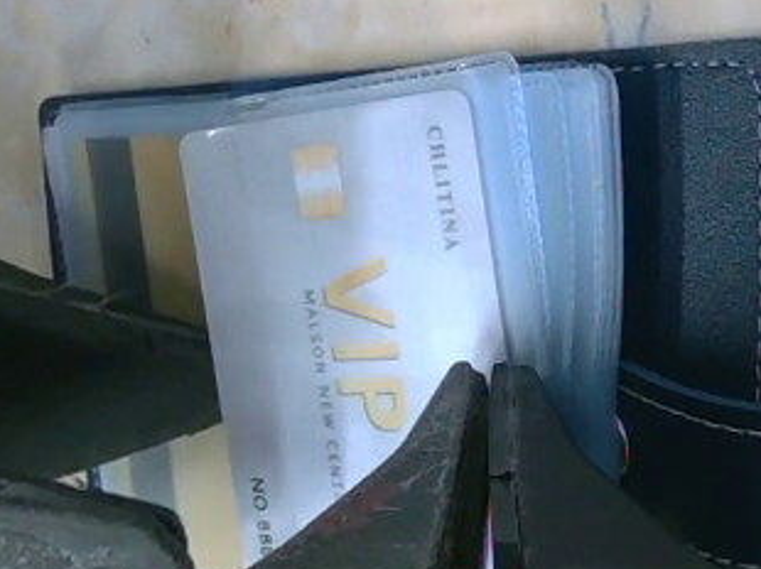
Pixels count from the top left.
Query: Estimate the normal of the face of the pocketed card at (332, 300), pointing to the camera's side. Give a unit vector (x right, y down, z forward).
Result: x=-0.61, y=0.20, z=-0.77
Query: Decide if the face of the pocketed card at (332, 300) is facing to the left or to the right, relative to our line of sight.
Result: left
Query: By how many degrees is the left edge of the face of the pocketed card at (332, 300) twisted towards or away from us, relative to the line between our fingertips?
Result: 30 degrees away
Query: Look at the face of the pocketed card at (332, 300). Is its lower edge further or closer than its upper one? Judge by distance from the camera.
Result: further
